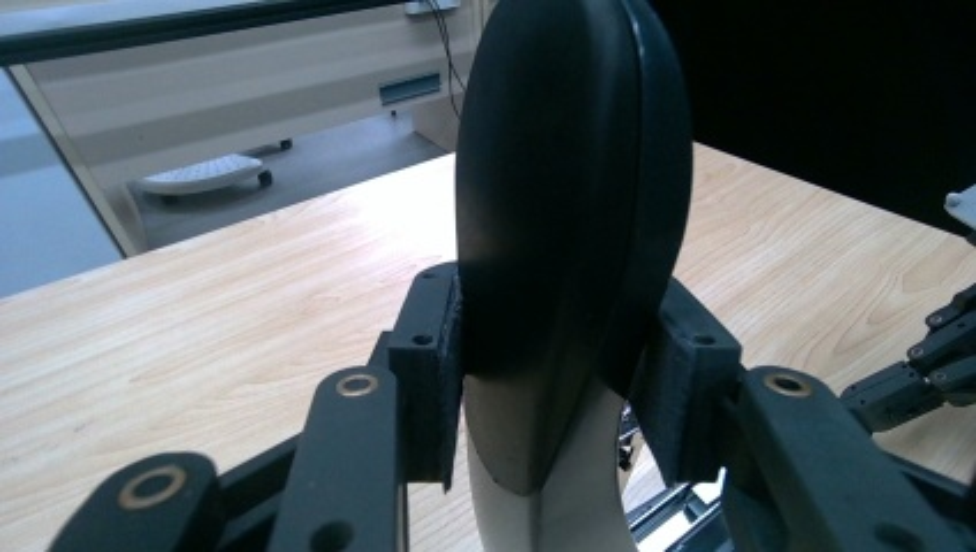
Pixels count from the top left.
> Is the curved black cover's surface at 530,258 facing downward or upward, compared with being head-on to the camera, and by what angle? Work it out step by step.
Normal (right, down, forward): [-0.82, 0.11, -0.56]
Result: Down by 8°
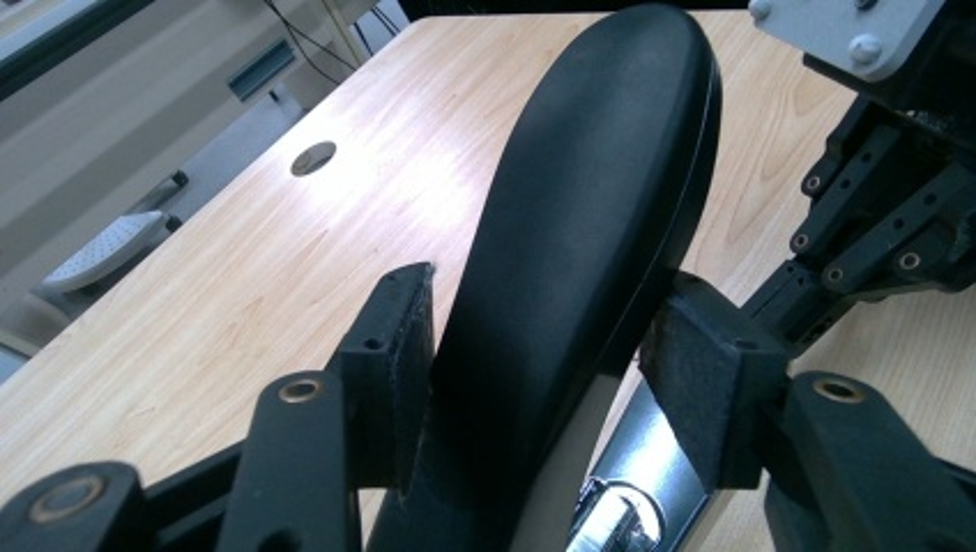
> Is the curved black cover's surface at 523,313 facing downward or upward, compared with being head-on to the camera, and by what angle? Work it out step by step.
Normal (right, down, forward): [-0.60, -0.14, -0.79]
Result: Up by 5°
